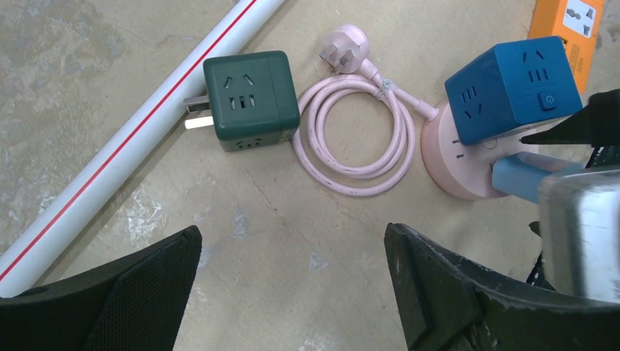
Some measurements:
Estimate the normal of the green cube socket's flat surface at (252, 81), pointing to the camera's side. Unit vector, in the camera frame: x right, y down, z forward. [0.20, -0.13, -0.97]
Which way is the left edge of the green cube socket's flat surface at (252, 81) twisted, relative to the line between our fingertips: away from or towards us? towards us
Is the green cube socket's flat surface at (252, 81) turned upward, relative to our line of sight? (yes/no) yes
